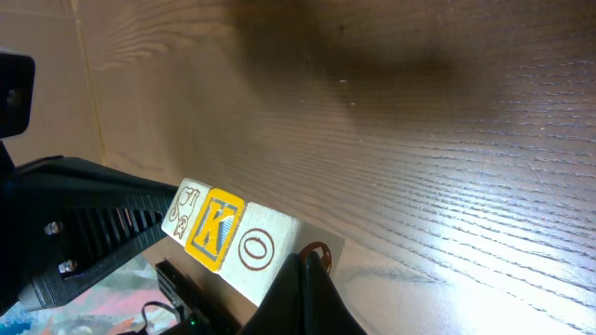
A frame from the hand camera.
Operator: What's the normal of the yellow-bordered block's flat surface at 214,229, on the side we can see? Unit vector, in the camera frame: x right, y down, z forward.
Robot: (-0.58, -0.38, -0.72)
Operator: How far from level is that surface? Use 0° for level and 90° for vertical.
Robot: 35°.
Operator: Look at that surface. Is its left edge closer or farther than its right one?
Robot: Farther.
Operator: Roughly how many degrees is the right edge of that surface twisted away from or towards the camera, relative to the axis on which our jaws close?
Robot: 36° towards.
